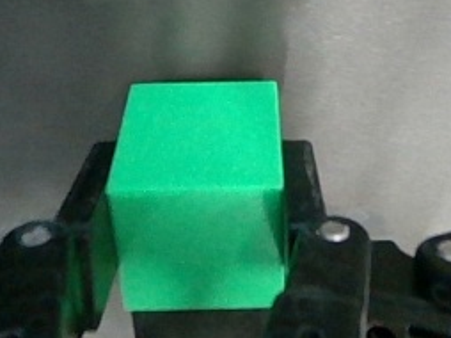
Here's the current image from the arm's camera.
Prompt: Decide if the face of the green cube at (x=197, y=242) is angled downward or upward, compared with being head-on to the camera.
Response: Down.

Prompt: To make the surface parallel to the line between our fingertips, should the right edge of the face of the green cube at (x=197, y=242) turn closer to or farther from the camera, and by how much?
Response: Turn it 1 degree farther from the camera.

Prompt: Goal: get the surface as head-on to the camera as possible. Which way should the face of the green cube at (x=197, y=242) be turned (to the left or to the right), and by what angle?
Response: Turn it 6 degrees right.

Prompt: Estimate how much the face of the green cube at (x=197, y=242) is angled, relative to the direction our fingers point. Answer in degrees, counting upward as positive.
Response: -16

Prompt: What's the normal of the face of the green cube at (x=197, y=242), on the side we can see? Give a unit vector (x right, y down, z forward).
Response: [-0.04, 0.63, -0.78]

